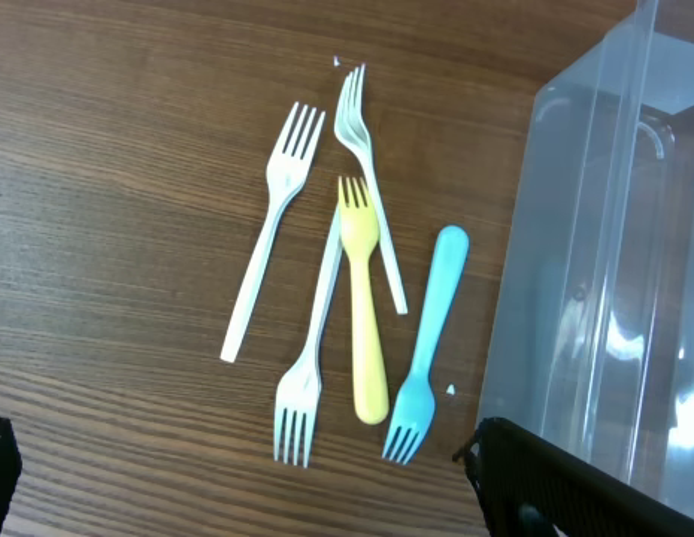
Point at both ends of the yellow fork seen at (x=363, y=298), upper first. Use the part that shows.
(x=354, y=176) and (x=371, y=424)
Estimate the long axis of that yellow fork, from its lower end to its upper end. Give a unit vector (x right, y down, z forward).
(-0.07, -0.99, 0.12)
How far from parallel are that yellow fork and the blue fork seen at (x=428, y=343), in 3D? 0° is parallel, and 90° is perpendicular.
19°
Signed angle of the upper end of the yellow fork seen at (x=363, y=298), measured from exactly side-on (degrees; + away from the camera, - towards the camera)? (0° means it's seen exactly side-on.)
4
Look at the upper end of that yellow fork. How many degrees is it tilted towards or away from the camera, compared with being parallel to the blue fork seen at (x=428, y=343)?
7° towards the camera
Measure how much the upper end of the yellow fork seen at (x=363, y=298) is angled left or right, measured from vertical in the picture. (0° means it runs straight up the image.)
4° left
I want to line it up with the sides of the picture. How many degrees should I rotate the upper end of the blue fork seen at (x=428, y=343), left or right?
Turn it 13° left
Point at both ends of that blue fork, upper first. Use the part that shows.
(x=455, y=226) and (x=400, y=464)
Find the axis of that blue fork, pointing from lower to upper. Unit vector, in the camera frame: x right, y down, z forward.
(0.25, -0.94, 0.23)
